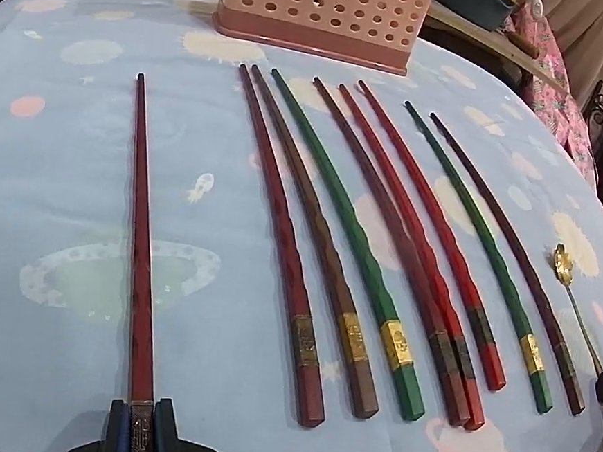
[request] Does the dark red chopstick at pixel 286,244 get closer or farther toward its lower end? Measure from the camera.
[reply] closer
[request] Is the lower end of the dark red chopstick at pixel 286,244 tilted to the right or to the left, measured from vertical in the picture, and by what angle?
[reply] 11 degrees right
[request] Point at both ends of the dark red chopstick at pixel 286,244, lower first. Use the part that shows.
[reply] 311,427 and 241,64
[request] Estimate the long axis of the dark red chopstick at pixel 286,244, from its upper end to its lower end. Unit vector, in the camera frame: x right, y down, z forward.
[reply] (0.17, 0.73, -0.66)
